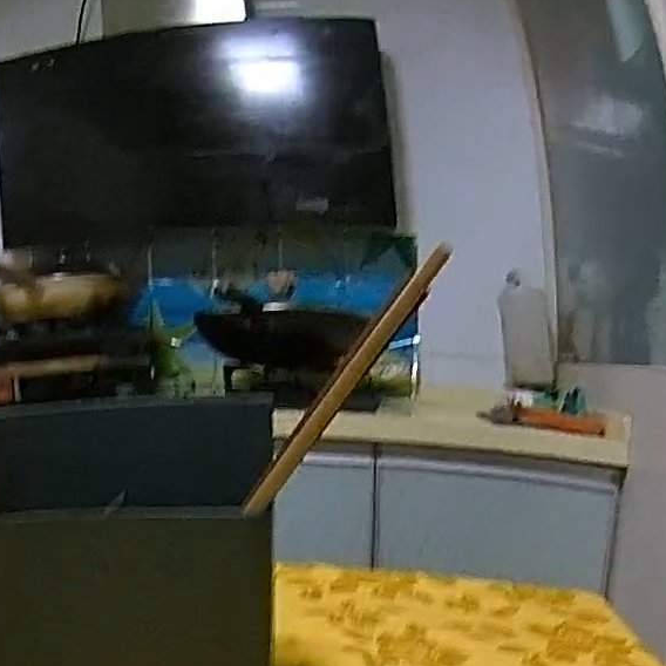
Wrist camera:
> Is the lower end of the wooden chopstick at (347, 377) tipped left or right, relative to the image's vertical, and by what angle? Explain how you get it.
Ends: lower (248, 513); upper (446, 245)
Result: 36 degrees left
